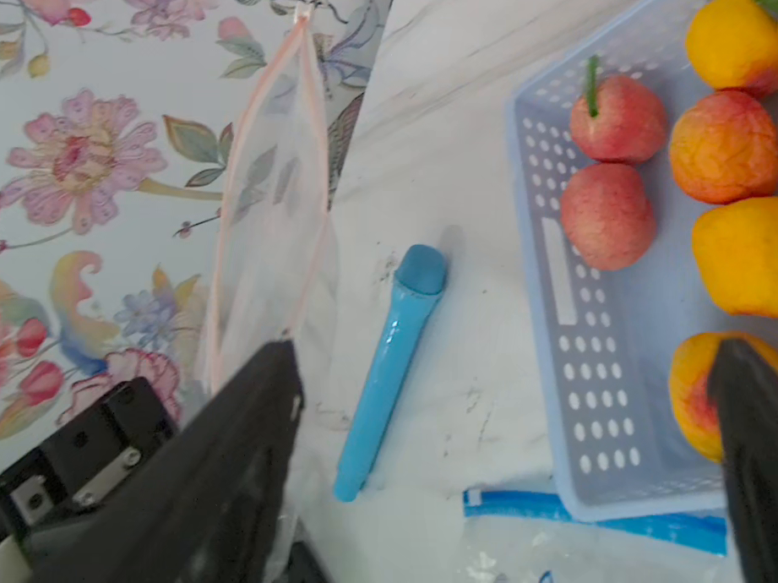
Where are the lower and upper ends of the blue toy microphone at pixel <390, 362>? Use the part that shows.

<342, 501> and <430, 246>

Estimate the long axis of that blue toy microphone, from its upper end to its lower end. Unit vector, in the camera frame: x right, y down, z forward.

x=-0.30, y=0.84, z=0.45

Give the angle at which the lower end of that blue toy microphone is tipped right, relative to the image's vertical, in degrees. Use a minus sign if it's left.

-19

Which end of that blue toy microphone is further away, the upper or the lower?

Lower

